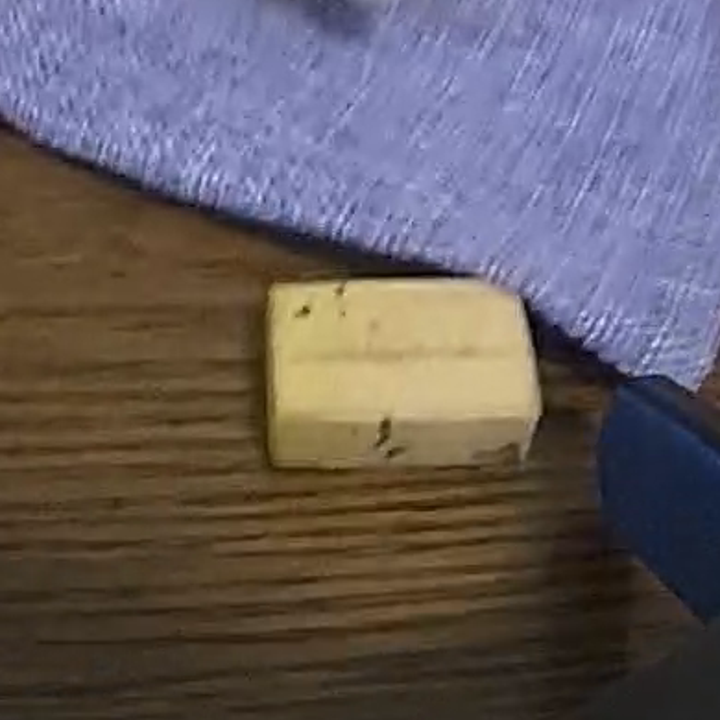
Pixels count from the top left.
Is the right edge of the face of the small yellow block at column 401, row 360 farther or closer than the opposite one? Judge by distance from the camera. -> farther
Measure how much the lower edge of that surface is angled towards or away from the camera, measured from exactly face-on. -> 35 deg towards
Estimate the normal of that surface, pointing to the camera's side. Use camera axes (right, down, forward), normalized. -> x=0.10, y=-0.57, z=-0.82
